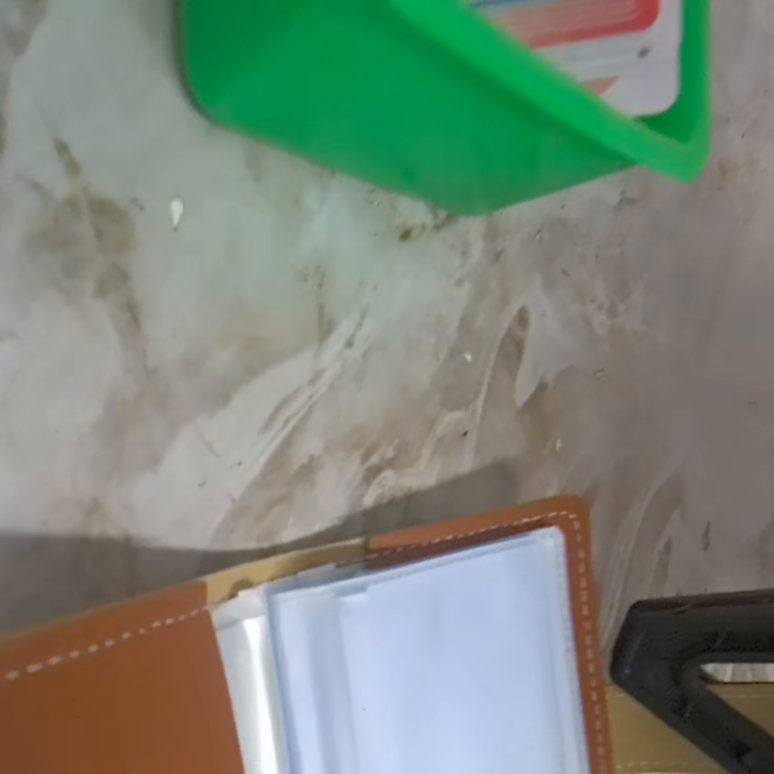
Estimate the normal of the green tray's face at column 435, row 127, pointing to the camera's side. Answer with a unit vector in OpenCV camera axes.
[-0.10, 0.99, -0.06]
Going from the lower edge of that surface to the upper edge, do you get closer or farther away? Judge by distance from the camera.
closer
